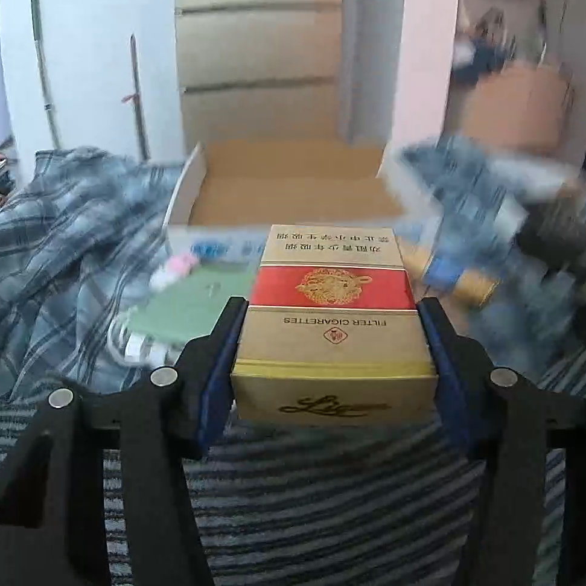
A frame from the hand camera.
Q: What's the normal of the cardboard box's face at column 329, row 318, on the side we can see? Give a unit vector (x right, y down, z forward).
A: x=-0.02, y=-0.79, z=-0.61
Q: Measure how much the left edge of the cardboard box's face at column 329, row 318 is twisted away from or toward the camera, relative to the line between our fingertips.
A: toward by 1°
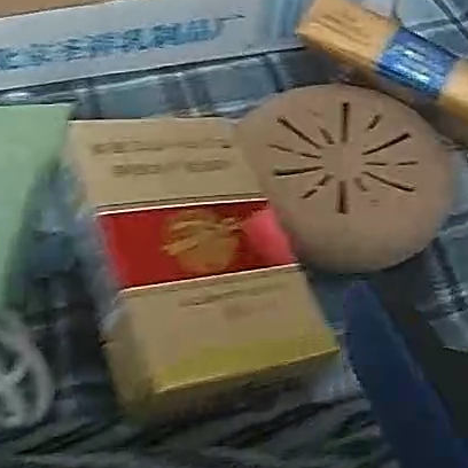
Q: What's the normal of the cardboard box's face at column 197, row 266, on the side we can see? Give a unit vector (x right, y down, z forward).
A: x=0.37, y=-0.56, z=-0.74
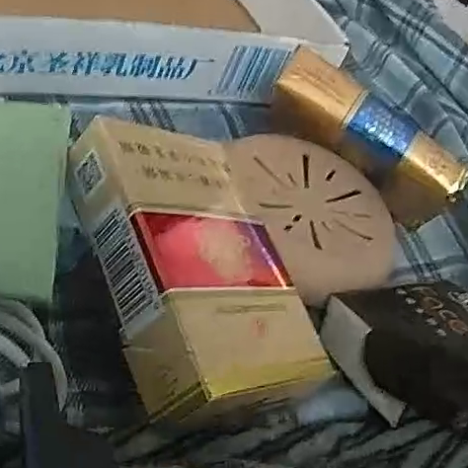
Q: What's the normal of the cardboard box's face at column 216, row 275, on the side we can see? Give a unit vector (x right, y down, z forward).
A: x=0.63, y=-0.57, z=-0.53
